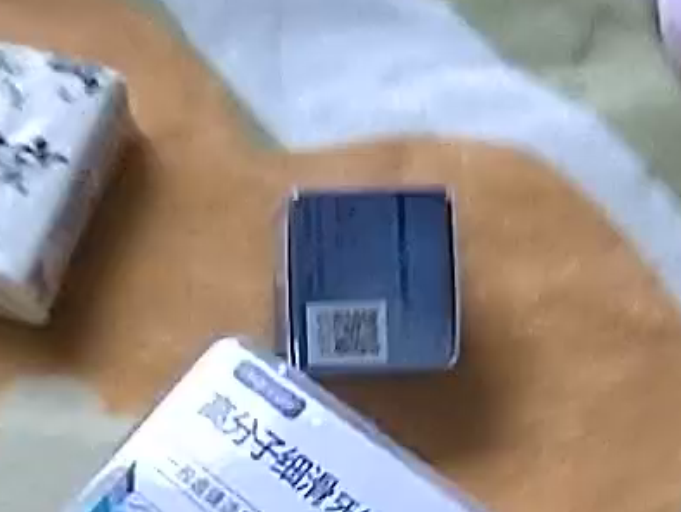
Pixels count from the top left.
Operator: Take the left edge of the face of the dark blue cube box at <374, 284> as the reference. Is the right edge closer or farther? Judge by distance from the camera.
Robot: Farther.
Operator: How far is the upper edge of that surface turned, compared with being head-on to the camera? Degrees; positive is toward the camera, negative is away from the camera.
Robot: -4
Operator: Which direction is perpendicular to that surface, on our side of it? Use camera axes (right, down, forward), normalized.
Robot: [0.14, -0.10, -0.98]
